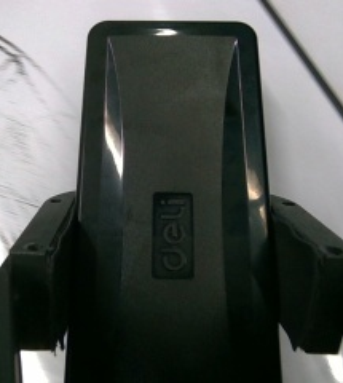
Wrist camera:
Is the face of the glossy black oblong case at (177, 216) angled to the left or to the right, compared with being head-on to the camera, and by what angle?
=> 4° right.
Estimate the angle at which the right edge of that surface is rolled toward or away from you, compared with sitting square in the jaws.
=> 3° toward.
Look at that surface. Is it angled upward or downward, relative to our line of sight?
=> Up.
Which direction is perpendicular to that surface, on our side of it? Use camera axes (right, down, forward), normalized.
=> (0.06, -0.24, -0.97)
